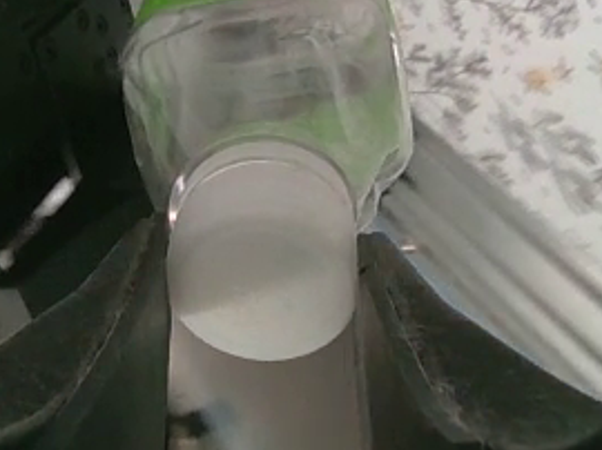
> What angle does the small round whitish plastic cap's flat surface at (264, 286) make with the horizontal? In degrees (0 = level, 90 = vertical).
57 degrees
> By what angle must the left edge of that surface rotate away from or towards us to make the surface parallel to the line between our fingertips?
turn it 1 degree away from us
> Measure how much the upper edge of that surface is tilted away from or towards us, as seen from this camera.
32 degrees towards
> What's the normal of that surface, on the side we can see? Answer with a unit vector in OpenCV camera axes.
[0.03, 0.47, -0.88]
